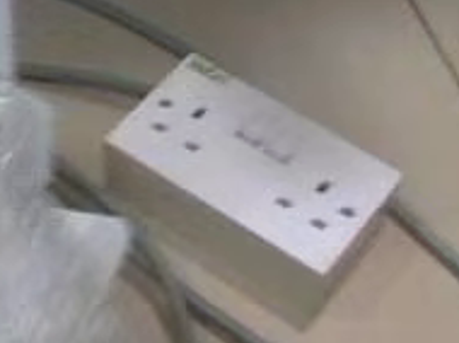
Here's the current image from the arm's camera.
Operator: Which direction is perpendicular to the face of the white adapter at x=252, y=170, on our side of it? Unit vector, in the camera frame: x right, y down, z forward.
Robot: [0.08, -0.61, -0.79]
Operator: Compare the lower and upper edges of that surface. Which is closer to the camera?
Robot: lower
